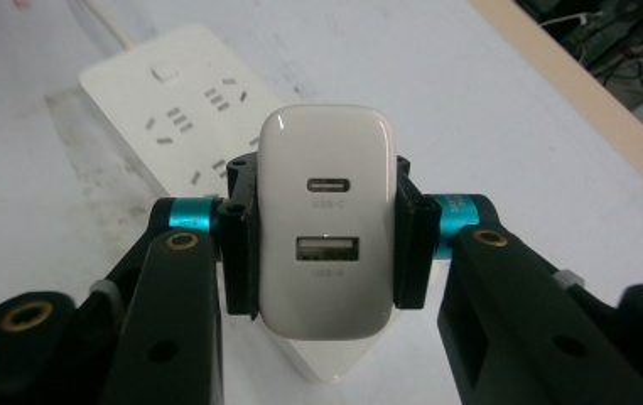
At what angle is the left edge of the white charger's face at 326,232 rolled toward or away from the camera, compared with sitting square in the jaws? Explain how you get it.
Normal (right, down, forward): [0.07, 0.04, -1.00]
Line between the fingertips: [0.99, 0.01, 0.11]
Result: 2 degrees away
